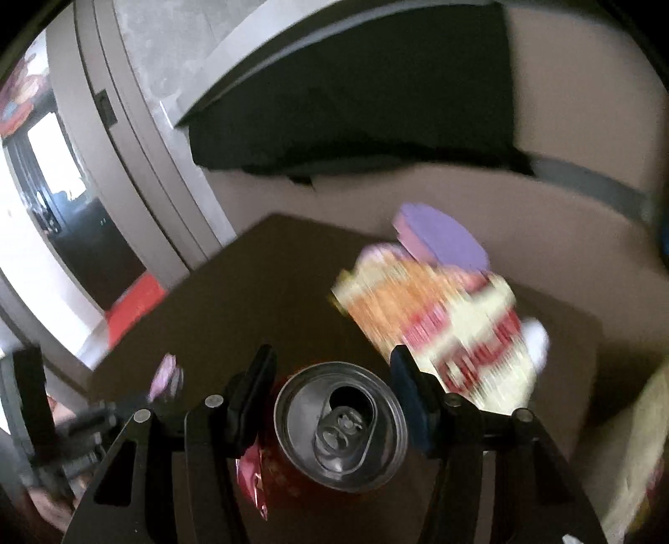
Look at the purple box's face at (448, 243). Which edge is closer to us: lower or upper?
the lower edge
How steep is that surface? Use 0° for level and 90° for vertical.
41 degrees
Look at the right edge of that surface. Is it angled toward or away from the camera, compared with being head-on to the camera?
away from the camera
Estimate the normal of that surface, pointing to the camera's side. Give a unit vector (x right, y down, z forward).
x=0.13, y=-0.24, z=-0.96
